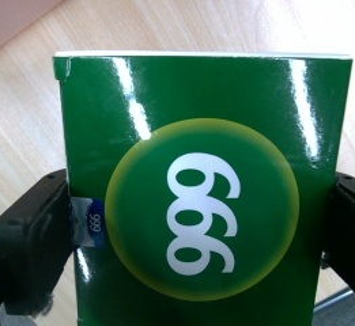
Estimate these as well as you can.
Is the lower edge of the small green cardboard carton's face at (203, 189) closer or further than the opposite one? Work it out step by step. Normal (right, down, forward): x=0.00, y=0.21, z=-0.98
Result: further
